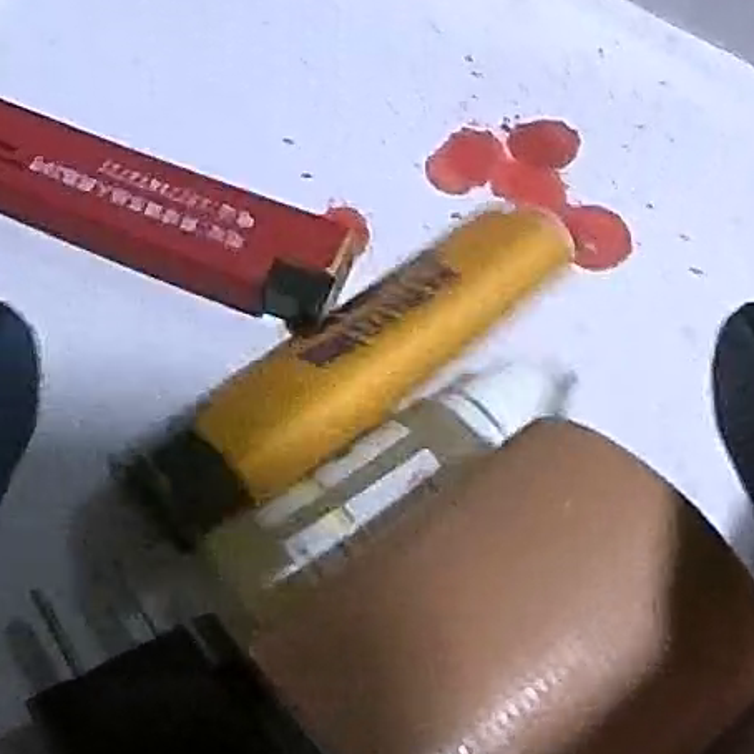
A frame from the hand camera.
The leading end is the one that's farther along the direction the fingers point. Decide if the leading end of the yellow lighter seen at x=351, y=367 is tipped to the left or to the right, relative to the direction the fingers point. to the right
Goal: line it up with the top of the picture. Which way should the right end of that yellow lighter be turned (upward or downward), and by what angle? turn it downward by 37 deg
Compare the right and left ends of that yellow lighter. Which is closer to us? the left end
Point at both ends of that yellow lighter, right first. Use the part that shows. x=551, y=212 and x=146, y=513
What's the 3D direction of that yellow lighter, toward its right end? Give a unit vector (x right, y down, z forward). x=0.73, y=-0.57, z=0.37
